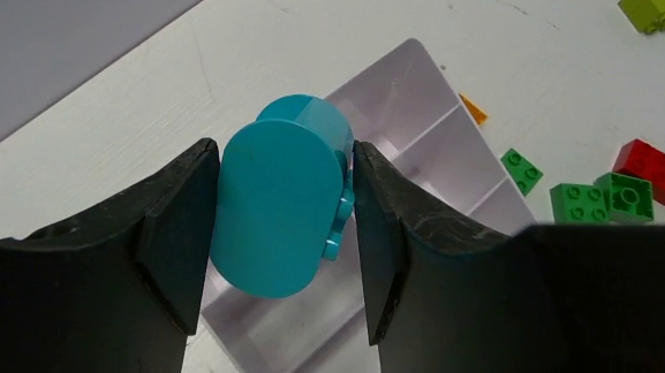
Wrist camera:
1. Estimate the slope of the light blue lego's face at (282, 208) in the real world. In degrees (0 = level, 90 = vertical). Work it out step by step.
Normal (right, down, forward): (-0.09, 0.35, -0.93)
Up: (0.06, -0.29, -0.96)
Result: 38 degrees
